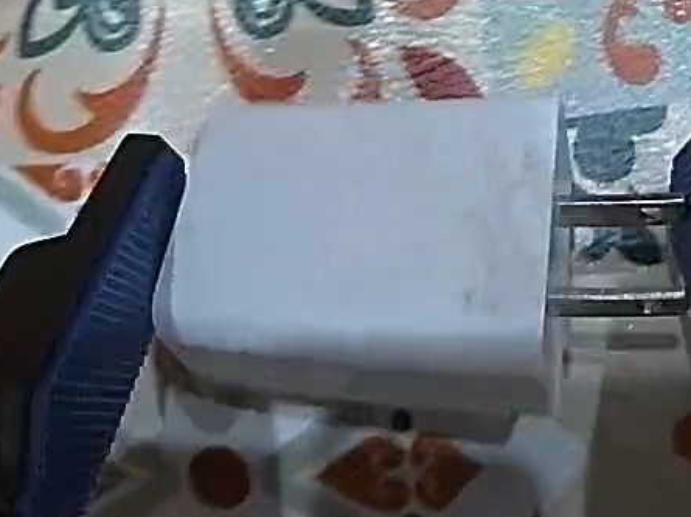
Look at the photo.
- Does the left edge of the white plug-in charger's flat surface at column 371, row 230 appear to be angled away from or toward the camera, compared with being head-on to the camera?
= Away
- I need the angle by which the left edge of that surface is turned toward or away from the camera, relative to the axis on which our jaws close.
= 9° away
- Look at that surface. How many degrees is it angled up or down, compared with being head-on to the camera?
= 16° up
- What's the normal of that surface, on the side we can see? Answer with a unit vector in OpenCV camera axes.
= (-0.23, -0.25, -0.94)
